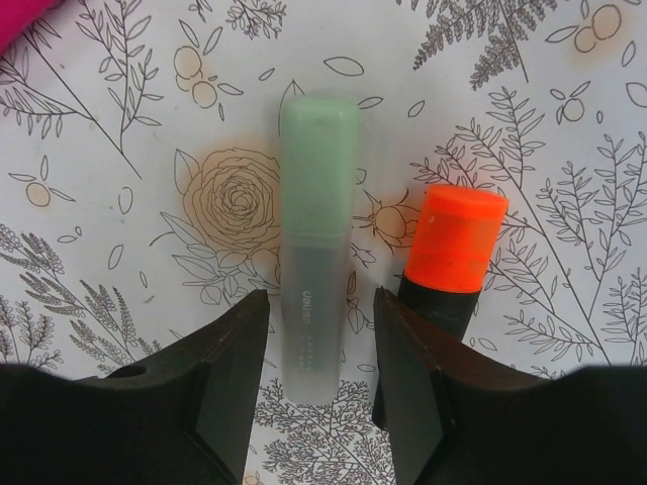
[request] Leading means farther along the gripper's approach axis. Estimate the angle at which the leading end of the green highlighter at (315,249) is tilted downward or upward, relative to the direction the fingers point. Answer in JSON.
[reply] {"direction": "up", "degrees": 67}
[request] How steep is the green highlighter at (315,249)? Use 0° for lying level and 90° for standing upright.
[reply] 4°
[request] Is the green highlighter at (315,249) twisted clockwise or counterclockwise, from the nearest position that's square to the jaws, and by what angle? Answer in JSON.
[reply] {"direction": "CW", "degrees": 1}
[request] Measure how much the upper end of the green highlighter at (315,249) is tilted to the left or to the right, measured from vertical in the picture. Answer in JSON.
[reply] {"direction": "right", "degrees": 1}
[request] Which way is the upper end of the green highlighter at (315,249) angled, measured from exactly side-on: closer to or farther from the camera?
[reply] Closer
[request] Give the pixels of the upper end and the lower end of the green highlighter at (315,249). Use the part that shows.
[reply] (317,96) and (313,404)
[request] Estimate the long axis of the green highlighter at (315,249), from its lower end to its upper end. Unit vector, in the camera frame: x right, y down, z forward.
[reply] [0.02, -0.90, -0.44]
